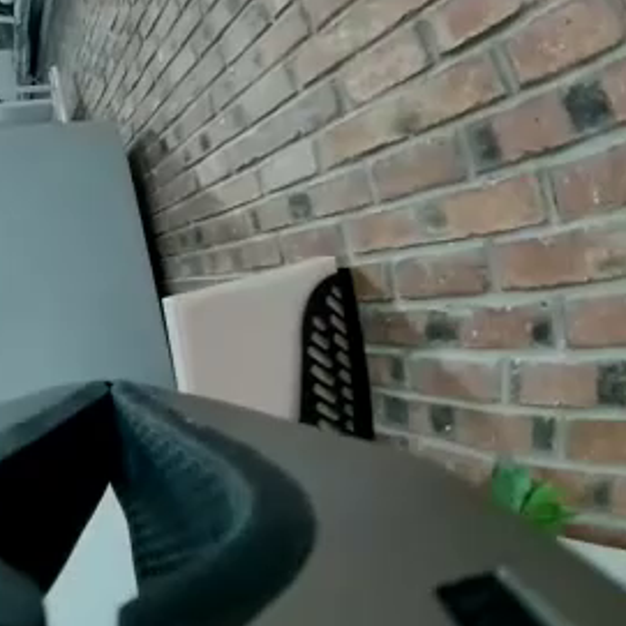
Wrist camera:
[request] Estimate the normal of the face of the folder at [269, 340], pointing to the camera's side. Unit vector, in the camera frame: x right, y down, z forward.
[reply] x=0.61, y=0.01, z=-0.79
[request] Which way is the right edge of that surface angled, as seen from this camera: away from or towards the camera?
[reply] away
